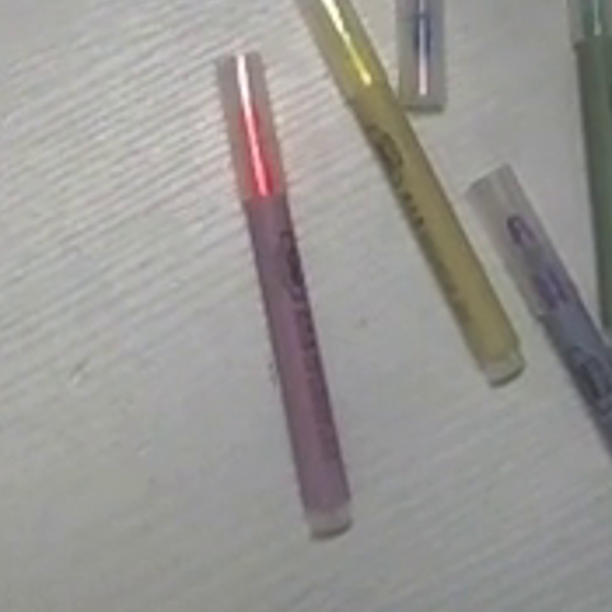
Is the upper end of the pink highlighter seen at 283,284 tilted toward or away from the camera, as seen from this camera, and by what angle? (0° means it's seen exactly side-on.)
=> Away by 6 degrees
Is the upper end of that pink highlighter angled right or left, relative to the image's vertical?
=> Left
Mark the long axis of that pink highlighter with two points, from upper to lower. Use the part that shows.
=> 236,54 and 333,534
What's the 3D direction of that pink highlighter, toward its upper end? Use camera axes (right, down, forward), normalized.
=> [-0.22, -0.97, 0.08]
